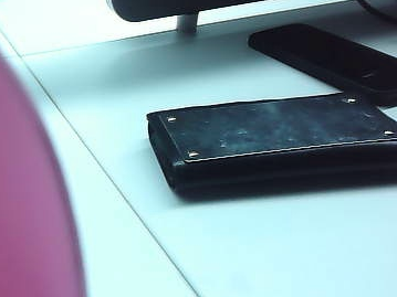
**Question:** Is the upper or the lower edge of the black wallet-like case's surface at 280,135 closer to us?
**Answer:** Lower

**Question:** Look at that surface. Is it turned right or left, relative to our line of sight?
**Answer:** Right

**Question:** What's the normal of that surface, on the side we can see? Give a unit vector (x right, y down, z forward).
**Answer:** [0.13, -0.82, -0.56]

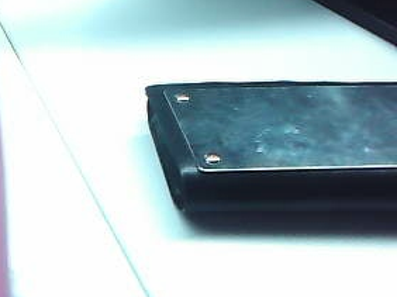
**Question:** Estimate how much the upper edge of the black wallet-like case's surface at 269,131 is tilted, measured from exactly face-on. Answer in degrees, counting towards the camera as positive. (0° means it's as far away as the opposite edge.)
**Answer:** -53

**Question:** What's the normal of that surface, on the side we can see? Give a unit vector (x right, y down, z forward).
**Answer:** [0.17, -0.76, -0.62]

